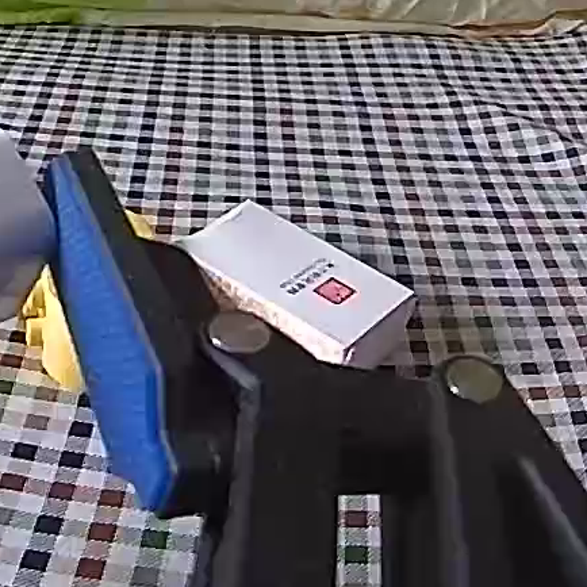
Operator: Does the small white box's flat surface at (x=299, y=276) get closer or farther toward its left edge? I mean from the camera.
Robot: Closer
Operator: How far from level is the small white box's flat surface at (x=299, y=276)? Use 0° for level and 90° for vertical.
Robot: 0°
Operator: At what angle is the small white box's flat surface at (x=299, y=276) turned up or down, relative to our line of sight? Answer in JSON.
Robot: {"direction": "up", "degrees": 53}
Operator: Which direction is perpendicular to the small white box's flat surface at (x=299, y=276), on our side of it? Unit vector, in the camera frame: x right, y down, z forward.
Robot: x=0.17, y=-0.78, z=-0.61
